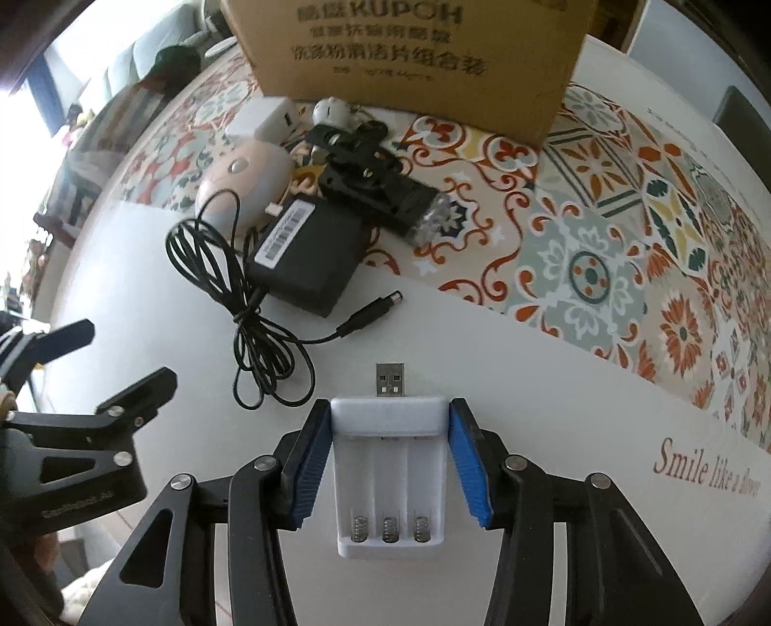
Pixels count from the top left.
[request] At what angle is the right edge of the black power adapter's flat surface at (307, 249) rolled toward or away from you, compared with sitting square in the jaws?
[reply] 4 degrees away
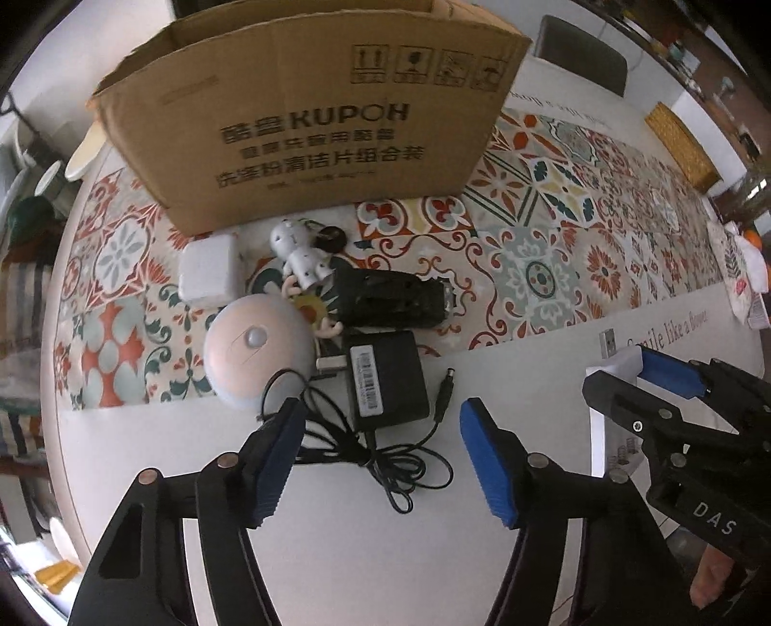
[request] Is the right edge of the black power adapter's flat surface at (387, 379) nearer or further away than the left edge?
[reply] further away
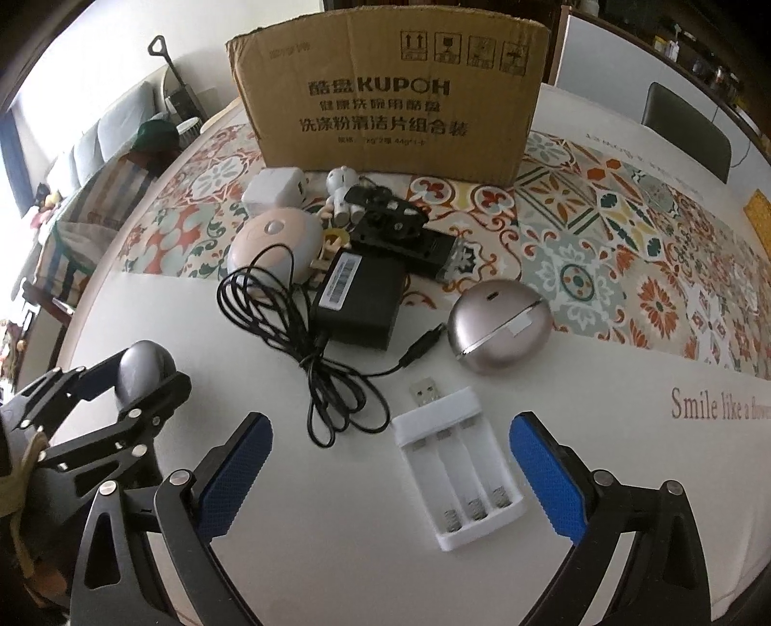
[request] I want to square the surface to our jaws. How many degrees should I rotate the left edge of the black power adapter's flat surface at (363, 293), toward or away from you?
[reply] turn it 5 degrees away from me
